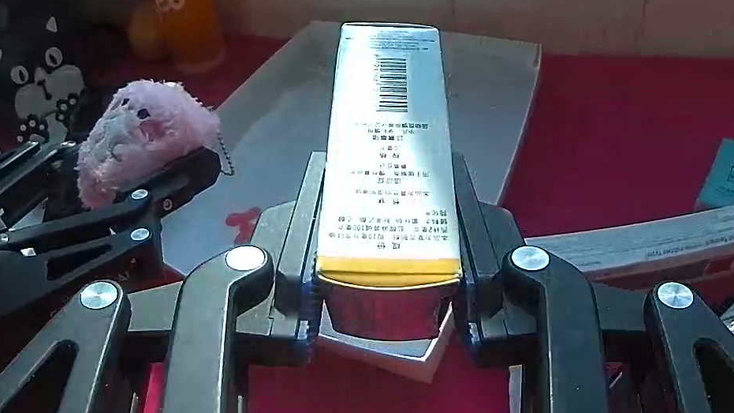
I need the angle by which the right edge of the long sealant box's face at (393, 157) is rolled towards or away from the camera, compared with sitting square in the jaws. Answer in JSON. {"direction": "towards", "degrees": 1}
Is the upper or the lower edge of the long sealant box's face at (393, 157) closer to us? Lower
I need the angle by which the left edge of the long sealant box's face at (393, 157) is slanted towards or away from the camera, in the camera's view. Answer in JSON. {"direction": "none", "degrees": 0}
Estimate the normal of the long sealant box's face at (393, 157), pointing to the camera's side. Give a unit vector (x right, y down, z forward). [-0.03, -0.52, -0.85]
